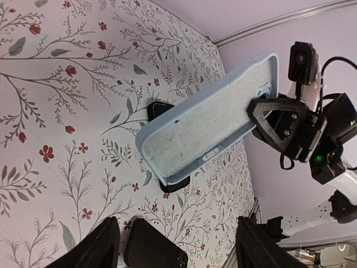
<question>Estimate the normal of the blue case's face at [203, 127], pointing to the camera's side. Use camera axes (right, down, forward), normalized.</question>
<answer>(0.48, 0.60, -0.64)</answer>
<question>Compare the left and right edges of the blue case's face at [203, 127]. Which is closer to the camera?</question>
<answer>left</answer>
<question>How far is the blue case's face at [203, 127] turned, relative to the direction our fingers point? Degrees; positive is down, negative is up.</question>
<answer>17</answer>
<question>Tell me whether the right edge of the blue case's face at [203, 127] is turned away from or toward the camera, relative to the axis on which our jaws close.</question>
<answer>away</answer>
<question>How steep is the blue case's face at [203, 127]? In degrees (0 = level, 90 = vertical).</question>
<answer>52 deg</answer>
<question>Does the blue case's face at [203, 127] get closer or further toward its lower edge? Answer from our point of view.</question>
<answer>further</answer>
